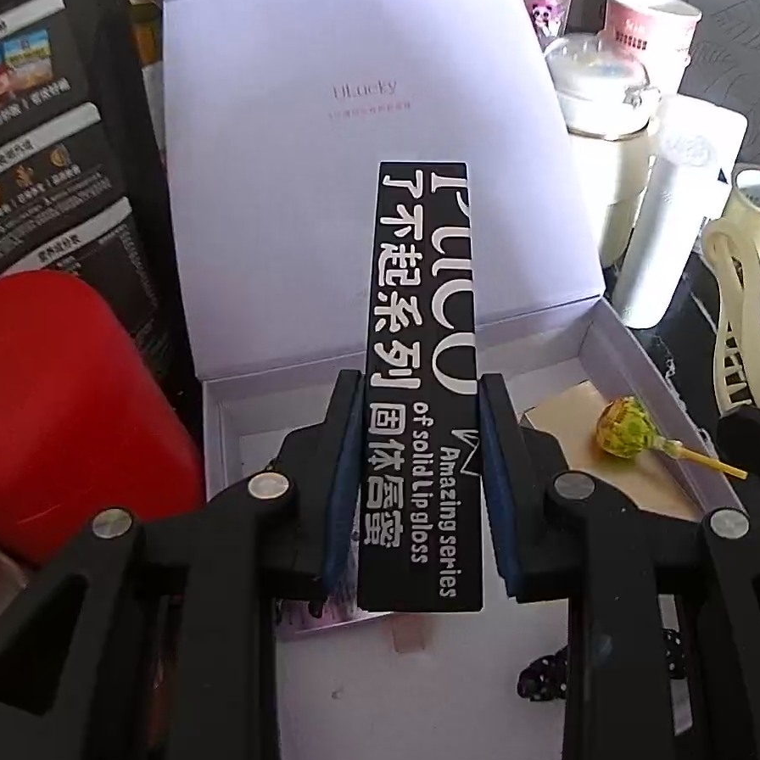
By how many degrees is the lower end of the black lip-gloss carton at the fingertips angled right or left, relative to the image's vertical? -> 0 degrees
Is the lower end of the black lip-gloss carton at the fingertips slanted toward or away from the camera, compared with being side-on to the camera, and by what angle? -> 23 degrees toward
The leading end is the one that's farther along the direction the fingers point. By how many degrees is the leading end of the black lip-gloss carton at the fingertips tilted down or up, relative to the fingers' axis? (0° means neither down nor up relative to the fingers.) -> 41 degrees up
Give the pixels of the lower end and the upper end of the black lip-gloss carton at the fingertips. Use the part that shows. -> 420,613 and 422,161
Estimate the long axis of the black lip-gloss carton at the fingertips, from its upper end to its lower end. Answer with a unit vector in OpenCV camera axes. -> (-0.04, 0.94, -0.34)
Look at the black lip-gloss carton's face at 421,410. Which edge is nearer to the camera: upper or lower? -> lower
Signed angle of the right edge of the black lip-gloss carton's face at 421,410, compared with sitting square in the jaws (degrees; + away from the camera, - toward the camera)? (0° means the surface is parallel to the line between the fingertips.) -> 0
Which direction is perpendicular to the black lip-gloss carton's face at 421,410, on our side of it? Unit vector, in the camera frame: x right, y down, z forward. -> (-0.05, -0.33, -0.94)
